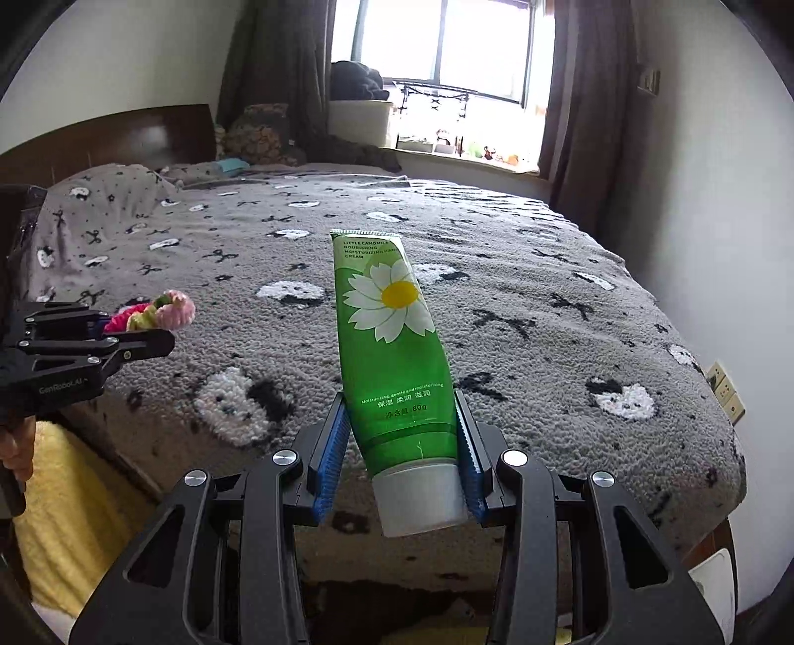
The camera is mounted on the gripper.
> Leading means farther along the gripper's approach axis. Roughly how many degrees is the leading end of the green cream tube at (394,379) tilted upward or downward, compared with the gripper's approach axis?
33° up
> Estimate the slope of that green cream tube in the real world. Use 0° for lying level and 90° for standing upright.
11°
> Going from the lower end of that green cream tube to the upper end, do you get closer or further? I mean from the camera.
further
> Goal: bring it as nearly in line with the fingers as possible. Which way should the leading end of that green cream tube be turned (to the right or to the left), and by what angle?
turn it 13° right
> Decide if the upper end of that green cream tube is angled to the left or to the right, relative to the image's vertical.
left
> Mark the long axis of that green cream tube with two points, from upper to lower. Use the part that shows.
(360,223) and (430,532)
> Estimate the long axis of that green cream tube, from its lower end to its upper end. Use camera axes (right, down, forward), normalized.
x=-0.19, y=-0.72, z=0.67
